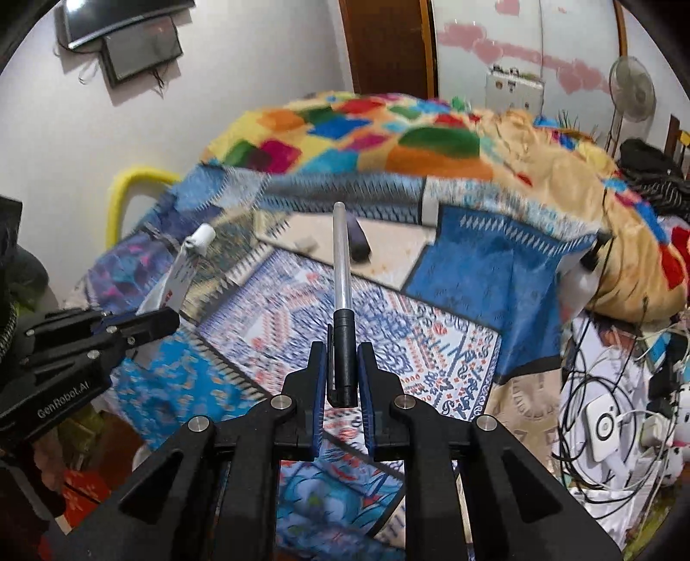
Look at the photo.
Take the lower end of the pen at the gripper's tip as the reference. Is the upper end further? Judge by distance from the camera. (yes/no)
Yes
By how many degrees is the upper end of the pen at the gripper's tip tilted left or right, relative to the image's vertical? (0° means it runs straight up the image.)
1 degree left
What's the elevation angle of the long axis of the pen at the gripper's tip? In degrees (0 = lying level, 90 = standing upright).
5 degrees
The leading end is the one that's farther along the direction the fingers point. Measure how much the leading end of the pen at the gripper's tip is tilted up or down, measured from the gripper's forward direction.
41 degrees up
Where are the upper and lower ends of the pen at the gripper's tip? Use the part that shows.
<340, 202> and <343, 407>
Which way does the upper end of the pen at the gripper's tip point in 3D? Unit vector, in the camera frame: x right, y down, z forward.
[-0.02, -0.81, 0.58]
